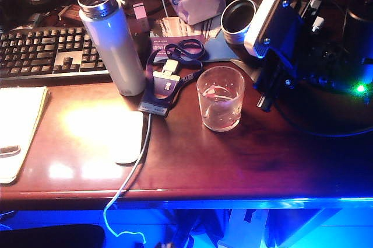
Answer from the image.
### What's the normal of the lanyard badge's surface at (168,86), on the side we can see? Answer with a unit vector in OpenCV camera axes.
x=-0.08, y=-0.50, z=-0.86

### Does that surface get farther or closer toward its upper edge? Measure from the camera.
Farther.

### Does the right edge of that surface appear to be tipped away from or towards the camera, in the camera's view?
Towards.

